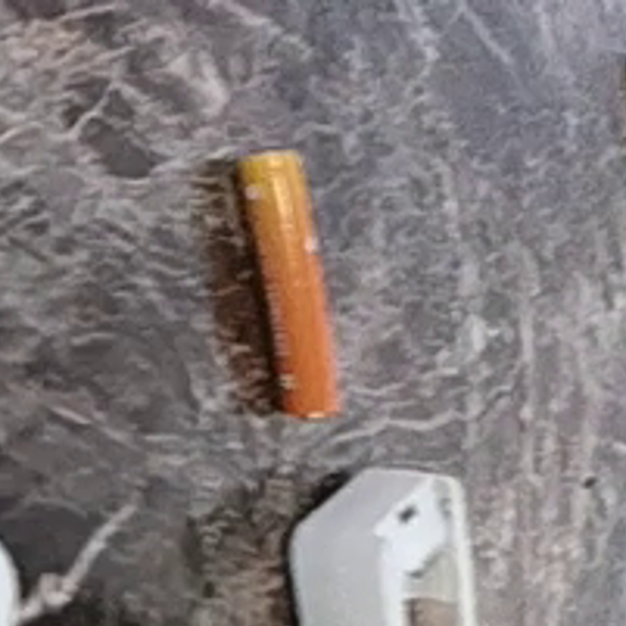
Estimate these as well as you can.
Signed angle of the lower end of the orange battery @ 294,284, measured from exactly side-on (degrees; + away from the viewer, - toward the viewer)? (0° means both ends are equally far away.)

3

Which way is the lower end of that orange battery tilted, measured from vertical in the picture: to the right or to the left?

To the right.

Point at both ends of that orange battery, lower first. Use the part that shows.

312,417 and 269,152

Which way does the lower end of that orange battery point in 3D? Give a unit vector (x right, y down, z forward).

[0.12, 0.99, 0.08]

